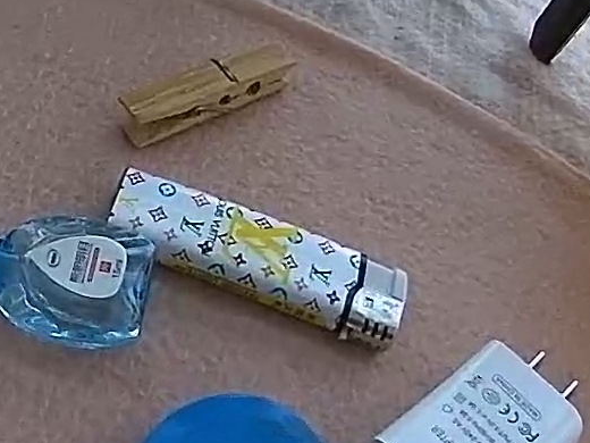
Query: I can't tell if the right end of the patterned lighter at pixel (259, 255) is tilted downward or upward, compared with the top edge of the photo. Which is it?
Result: down
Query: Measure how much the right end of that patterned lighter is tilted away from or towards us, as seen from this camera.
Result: away by 4 degrees
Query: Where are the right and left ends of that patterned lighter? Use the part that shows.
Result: (400, 322) and (114, 194)
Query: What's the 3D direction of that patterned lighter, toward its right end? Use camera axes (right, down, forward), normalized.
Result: x=0.92, y=0.38, z=0.10
